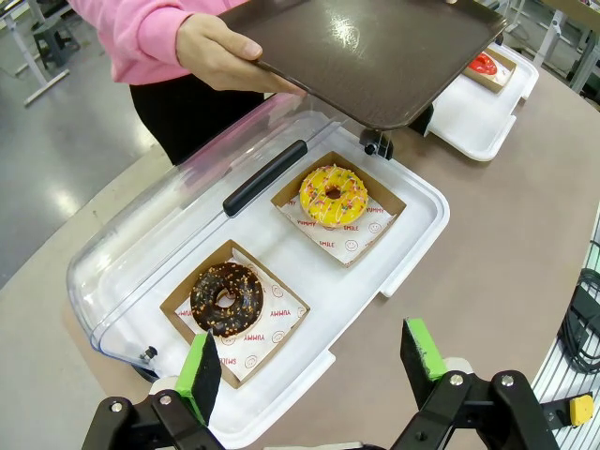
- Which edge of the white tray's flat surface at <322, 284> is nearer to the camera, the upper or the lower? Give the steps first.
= Normal (right, down, forward): x=-0.04, y=-0.47, z=-0.88
Result: lower
